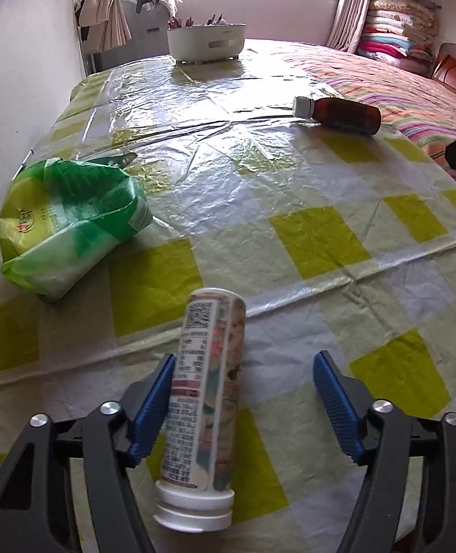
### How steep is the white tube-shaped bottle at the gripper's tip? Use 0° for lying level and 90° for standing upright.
1°

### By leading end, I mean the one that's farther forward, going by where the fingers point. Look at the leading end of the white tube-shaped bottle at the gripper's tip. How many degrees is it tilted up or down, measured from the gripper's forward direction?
43° up

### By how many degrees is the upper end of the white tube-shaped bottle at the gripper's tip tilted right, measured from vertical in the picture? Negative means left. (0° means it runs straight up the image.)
7

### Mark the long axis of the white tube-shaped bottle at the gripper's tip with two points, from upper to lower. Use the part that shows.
(222, 289) and (190, 533)

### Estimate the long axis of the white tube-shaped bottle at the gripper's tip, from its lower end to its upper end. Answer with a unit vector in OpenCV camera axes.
[0.13, -0.82, 0.55]

